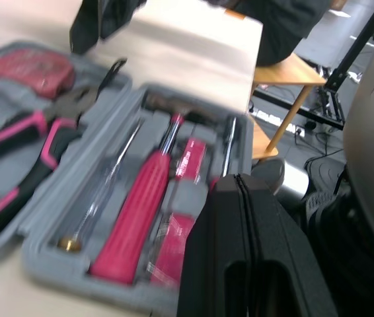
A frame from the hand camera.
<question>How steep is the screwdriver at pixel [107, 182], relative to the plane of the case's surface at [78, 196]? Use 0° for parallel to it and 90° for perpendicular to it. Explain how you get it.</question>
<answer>Ends: lower [72, 253]; upper [139, 120]
Axis, upper to lower (right, down, forward): (-0.16, 0.67, -0.72)
Other normal: (0.21, -0.68, -0.71)
Result: 1°</answer>
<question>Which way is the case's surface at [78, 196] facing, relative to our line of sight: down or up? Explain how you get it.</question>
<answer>Normal (right, down, forward): (0.21, -0.68, -0.71)
Result: Up</answer>
